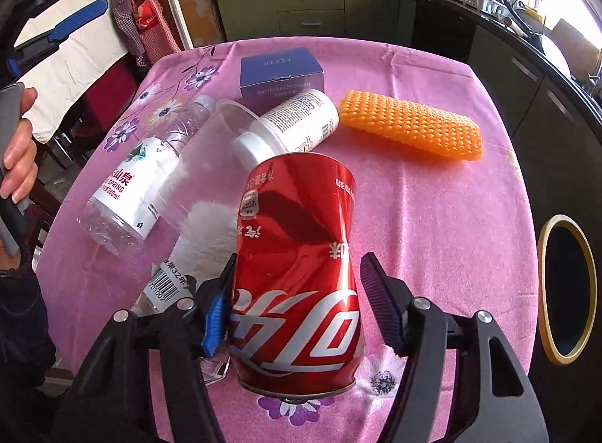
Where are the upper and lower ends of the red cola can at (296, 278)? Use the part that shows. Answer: (296, 152) and (296, 401)
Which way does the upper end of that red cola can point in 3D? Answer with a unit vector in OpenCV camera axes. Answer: [-0.01, -0.91, 0.40]
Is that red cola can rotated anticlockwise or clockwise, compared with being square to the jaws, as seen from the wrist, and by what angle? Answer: 0°
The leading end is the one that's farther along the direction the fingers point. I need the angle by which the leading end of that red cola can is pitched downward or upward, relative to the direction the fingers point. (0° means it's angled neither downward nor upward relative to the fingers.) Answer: upward by 47°
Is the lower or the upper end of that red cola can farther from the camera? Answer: the upper end
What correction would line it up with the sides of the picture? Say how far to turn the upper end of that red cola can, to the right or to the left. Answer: 0°
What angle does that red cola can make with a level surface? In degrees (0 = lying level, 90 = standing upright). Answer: 2°
